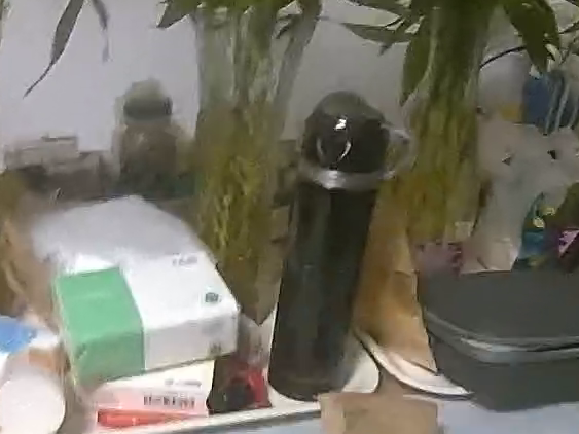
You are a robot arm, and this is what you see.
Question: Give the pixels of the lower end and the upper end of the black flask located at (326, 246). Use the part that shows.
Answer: (300, 399) and (354, 93)

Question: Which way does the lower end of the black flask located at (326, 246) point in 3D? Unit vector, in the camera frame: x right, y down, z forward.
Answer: x=-0.13, y=0.93, z=0.35

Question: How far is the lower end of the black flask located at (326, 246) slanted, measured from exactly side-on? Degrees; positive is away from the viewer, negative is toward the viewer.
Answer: 23

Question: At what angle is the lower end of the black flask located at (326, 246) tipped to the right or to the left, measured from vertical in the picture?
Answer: To the left by 10 degrees

